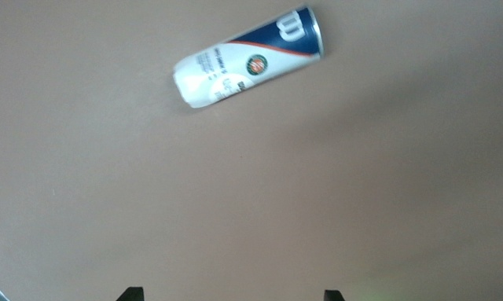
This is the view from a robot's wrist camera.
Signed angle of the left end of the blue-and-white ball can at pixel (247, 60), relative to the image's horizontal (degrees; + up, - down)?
-24
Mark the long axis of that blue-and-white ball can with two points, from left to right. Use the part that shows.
(180, 91) and (319, 28)
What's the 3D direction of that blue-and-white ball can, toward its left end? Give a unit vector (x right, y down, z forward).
x=-0.92, y=0.37, z=0.11
